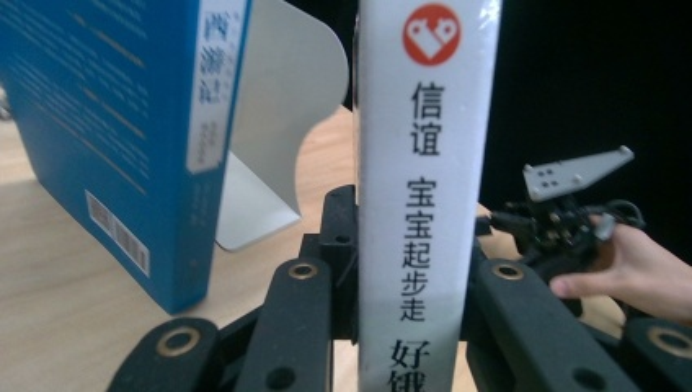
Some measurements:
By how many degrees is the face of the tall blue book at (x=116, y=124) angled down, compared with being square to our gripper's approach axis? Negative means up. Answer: 8
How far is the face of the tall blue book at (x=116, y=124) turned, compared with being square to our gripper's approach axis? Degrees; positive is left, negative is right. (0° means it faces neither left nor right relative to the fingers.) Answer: 32
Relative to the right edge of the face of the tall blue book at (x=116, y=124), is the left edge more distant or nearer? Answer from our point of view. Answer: more distant
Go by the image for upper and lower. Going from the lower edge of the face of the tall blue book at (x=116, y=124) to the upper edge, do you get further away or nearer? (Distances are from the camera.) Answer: nearer
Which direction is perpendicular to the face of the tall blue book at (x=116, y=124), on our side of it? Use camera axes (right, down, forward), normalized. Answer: x=-0.52, y=0.38, z=-0.76
